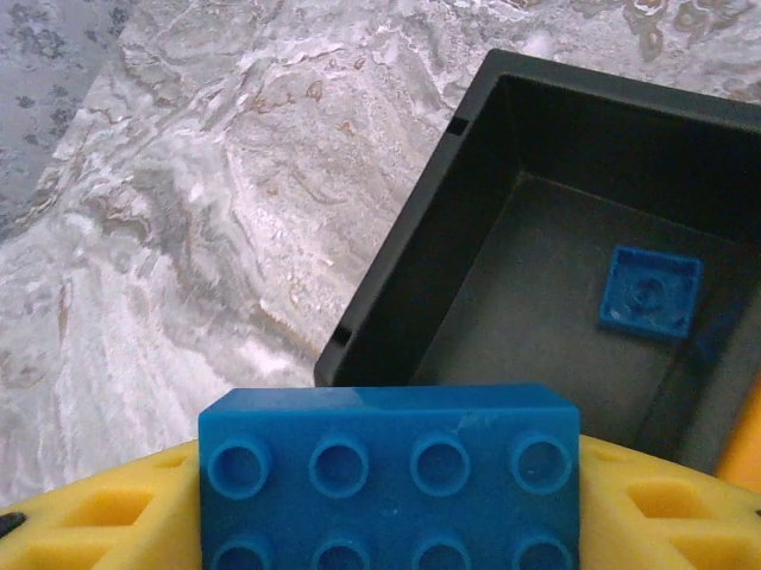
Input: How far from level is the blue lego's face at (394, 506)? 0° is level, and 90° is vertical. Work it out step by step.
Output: Normal (right, down, forward): x=-0.02, y=-0.03, z=-1.00
Up: x=-0.37, y=-0.25, z=-0.89
Result: 25 degrees.
